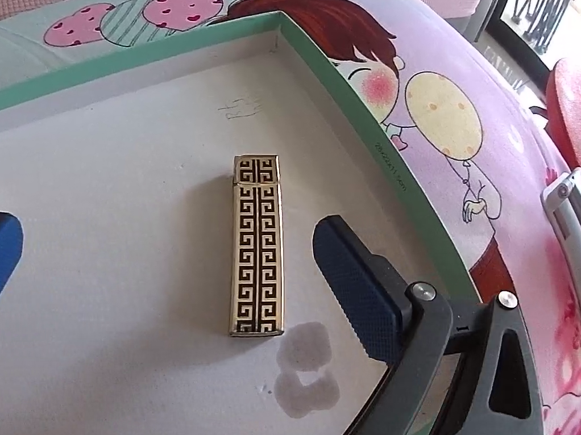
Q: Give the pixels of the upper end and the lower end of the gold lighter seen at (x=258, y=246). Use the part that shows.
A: (x=255, y=154) and (x=256, y=336)
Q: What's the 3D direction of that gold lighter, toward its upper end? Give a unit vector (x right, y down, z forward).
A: x=-0.08, y=-0.93, z=0.37
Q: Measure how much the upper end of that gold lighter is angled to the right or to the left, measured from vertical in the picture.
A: 0°
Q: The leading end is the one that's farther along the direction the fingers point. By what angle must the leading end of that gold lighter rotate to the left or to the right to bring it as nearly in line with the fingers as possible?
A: turn it 7° to the left
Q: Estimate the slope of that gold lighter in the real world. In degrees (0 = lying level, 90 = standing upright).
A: 0°
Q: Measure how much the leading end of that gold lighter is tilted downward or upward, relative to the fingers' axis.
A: 37° upward
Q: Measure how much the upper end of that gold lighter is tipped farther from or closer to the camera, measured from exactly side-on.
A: 19° farther from the camera
